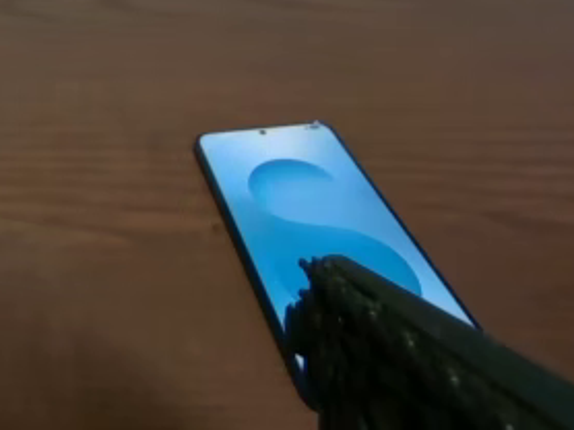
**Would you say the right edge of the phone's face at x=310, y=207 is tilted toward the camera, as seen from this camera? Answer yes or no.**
no

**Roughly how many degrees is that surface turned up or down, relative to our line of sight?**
47° up

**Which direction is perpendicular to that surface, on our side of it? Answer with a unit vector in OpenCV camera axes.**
[0.16, -0.71, -0.69]

